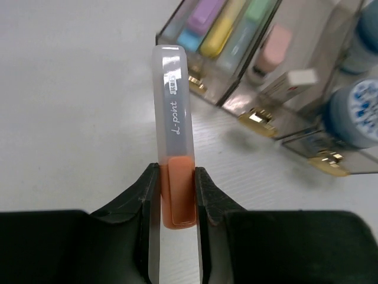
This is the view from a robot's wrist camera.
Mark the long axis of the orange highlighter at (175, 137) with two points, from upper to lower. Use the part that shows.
(169, 44) and (181, 228)
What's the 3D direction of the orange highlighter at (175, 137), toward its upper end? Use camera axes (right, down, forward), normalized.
[-0.07, -0.99, 0.13]
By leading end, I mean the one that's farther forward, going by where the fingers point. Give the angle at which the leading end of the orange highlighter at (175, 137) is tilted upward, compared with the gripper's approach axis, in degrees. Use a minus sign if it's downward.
32
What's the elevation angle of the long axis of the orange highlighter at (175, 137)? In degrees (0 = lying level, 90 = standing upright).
3°
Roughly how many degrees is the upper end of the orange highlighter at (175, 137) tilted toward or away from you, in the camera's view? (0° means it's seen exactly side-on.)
10° away from me
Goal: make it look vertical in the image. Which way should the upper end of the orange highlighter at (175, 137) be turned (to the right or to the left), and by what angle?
turn it 4° to the right
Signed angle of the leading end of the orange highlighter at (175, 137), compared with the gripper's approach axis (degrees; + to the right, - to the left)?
-5
